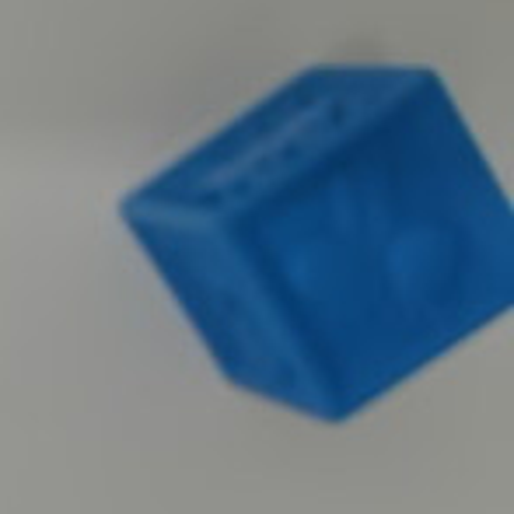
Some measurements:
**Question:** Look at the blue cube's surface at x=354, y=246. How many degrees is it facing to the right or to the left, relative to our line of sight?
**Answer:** 29° right

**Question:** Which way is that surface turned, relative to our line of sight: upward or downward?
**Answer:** down

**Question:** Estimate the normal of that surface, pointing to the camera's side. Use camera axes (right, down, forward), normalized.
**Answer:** (0.44, 0.13, -0.89)

